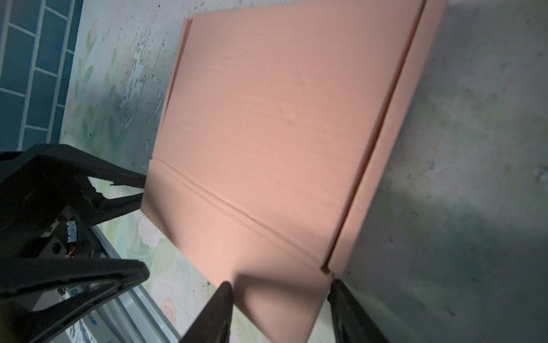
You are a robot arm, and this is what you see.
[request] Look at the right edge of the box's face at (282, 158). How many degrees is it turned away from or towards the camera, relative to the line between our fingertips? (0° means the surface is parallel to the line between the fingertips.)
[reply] 31 degrees towards the camera
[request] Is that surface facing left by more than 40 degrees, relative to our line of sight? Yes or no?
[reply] no
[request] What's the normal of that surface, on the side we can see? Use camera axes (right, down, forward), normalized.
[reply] x=-0.52, y=-0.12, z=-0.85
